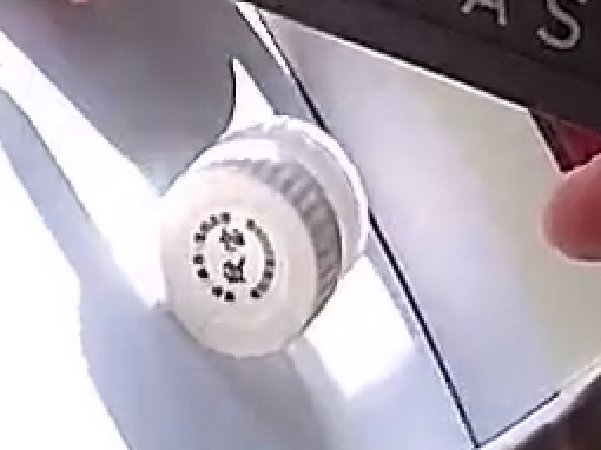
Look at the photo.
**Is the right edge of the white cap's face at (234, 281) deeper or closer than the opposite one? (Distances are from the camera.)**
closer

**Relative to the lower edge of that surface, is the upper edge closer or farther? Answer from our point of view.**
closer

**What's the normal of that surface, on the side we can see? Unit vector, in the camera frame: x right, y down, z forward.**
(-0.39, 0.39, -0.84)

